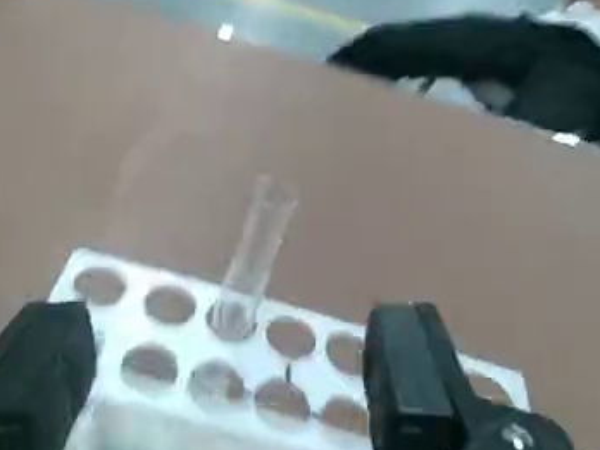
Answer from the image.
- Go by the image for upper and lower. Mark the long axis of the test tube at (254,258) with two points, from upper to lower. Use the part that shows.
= (281,180) and (225,340)
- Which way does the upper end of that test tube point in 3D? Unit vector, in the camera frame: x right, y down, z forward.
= (0.26, -0.65, -0.72)
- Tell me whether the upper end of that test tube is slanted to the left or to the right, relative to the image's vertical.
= Right.
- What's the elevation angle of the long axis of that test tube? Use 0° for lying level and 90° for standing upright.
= 84°.
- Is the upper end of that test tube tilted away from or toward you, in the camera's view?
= Toward.
